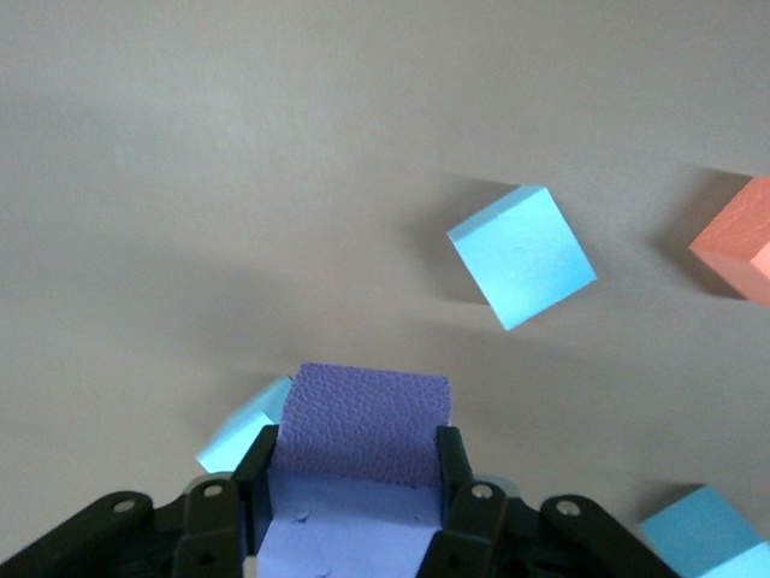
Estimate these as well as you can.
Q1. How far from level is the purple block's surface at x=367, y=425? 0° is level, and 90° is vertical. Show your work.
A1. Normal (right, down, forward): [0.07, -0.91, -0.42]
Up: [-0.05, 0.22, -0.98]
Result: 78 deg

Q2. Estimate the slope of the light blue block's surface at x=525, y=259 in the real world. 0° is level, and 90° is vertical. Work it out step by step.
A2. Normal (right, down, forward): [-0.07, 0.22, -0.97]
Up: [-0.05, 0.22, -0.98]
Result: 1 deg

